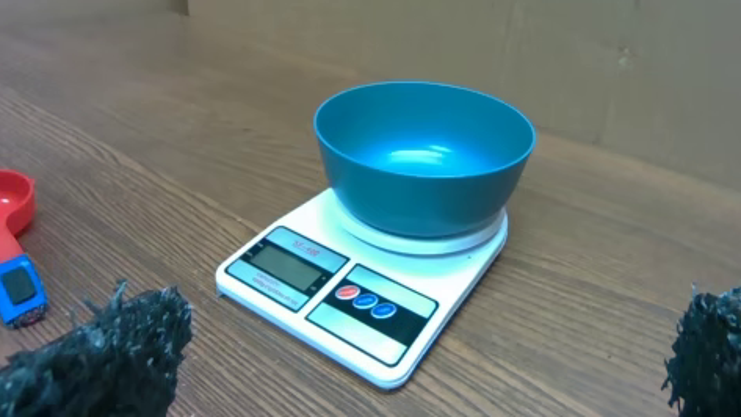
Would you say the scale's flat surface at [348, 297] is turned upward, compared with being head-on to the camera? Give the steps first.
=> Normal (right, down, forward): [-0.03, -0.77, -0.63]
Result: yep
